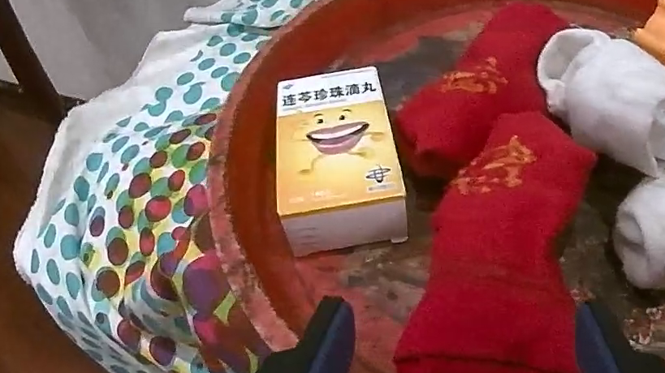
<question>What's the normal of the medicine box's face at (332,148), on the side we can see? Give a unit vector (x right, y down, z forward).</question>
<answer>[-0.15, -0.64, -0.75]</answer>
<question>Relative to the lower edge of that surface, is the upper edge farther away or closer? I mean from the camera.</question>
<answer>Farther away</answer>
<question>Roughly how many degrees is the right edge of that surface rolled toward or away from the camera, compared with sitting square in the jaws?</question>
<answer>2° away</answer>
